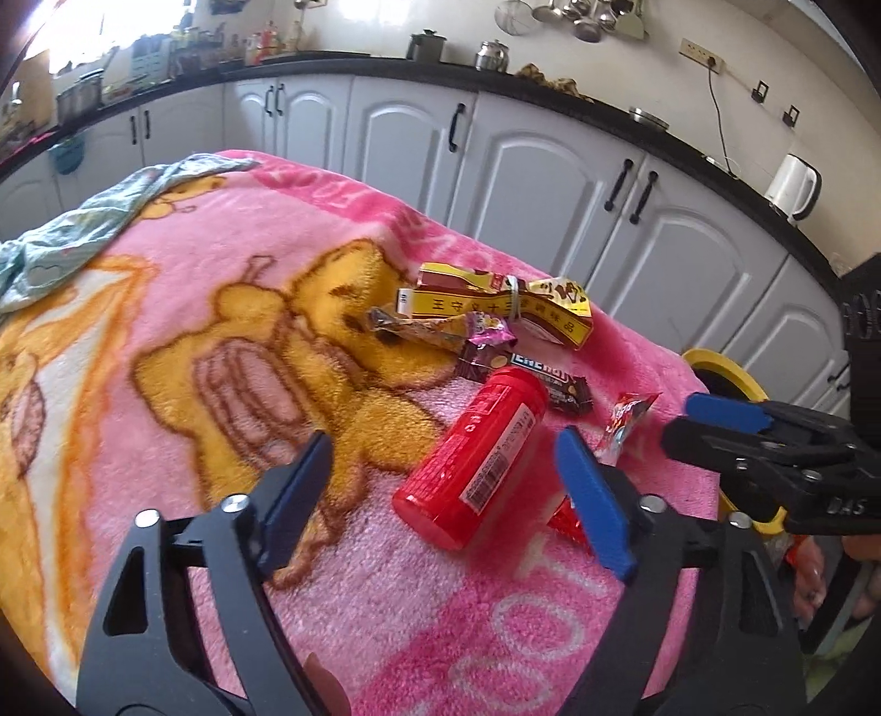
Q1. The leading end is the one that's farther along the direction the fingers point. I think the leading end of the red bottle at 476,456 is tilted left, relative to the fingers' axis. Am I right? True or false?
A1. False

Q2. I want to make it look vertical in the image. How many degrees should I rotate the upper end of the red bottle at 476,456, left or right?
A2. Turn it left by 34 degrees

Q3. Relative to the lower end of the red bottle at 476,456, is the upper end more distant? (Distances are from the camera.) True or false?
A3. True

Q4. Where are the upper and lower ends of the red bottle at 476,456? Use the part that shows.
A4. 530,373 and 419,536

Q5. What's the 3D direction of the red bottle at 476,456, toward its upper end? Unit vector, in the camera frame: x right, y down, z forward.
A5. x=0.54, y=-0.54, z=0.64

